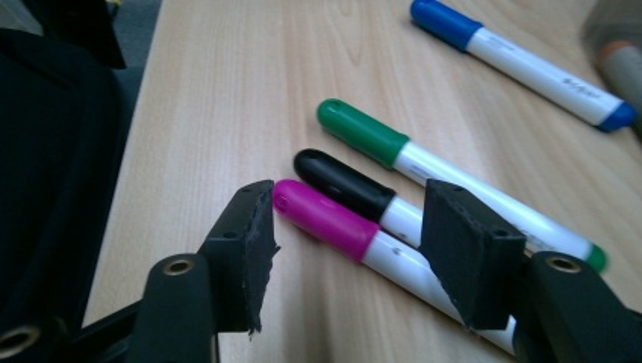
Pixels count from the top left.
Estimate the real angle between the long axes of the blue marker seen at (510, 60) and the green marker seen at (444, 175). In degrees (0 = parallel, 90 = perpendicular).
11 degrees
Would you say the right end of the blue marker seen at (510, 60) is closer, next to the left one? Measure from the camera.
Yep
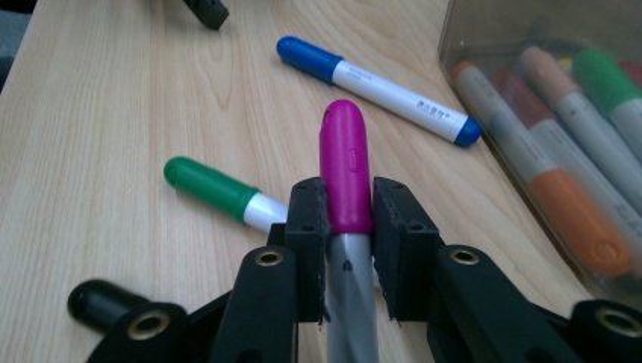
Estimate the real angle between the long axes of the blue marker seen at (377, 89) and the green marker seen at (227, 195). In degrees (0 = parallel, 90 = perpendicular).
9 degrees
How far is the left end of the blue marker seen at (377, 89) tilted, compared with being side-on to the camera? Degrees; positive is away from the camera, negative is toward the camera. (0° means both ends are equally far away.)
18
